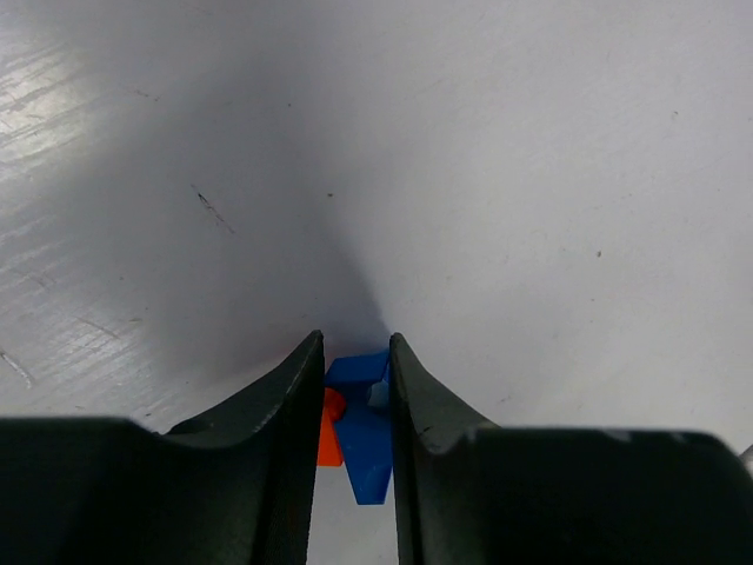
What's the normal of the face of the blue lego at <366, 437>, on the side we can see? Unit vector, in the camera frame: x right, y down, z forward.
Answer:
x=-0.12, y=0.08, z=-0.99
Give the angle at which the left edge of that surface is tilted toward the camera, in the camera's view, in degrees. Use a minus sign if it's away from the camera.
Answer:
-9
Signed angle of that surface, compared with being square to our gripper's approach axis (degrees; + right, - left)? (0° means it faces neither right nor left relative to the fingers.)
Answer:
-9
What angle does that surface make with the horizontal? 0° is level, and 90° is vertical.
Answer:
37 degrees
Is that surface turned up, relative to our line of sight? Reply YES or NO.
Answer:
NO
